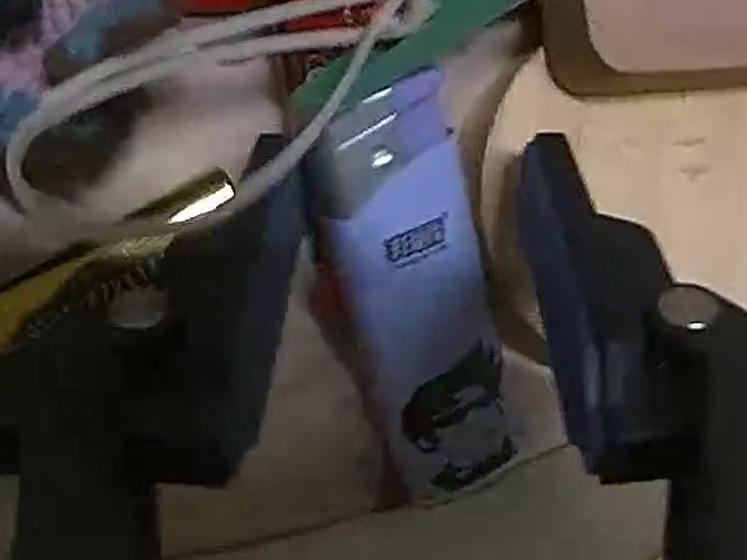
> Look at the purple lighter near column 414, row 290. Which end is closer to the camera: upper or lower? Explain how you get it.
Ends: lower column 462, row 496; upper column 369, row 80
Axis, upper to lower (right, down, forward): (0.20, 0.90, 0.37)
Result: Upper.
